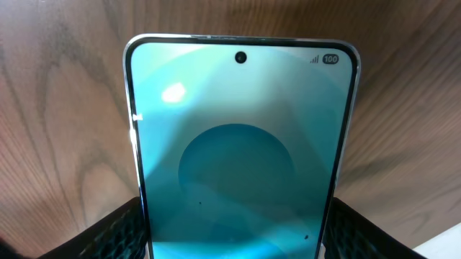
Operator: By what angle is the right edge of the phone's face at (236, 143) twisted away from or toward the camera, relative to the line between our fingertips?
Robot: toward the camera by 1 deg
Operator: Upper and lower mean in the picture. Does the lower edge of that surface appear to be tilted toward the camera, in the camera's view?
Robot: no
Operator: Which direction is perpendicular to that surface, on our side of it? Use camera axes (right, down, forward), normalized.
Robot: x=-0.03, y=0.33, z=-0.94
